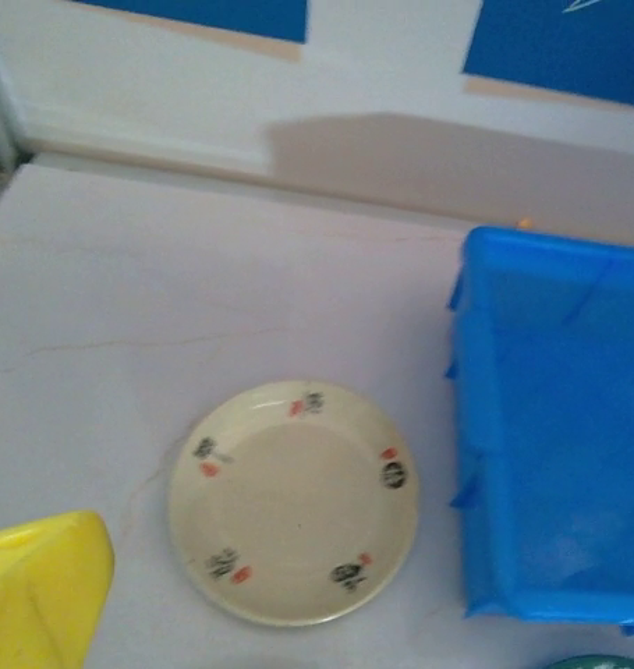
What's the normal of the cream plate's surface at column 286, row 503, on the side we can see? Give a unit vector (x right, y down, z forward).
(0.08, -0.57, -0.82)
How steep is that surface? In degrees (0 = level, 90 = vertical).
1°
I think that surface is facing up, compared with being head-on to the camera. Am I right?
Yep
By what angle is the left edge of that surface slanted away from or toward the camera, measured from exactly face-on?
Toward by 1°
